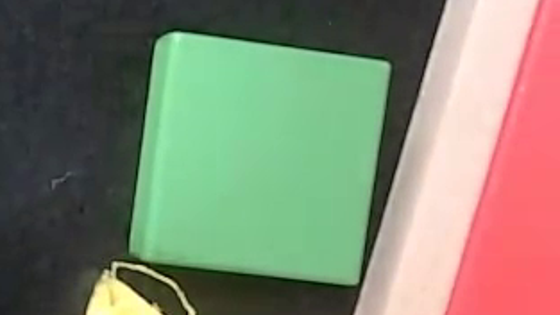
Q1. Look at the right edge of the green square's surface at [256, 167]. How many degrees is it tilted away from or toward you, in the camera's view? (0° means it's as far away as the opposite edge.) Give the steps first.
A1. Normal (right, down, forward): x=0.41, y=0.01, z=-0.91
Result: 23° away

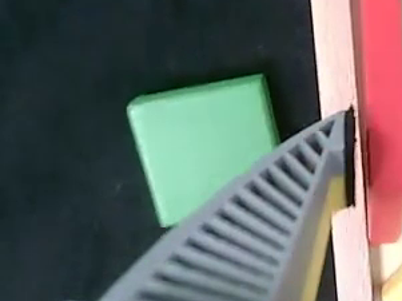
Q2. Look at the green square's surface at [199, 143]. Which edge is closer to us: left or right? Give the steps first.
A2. Normal (right, down, forward): x=-0.25, y=0.34, z=-0.90
Result: right

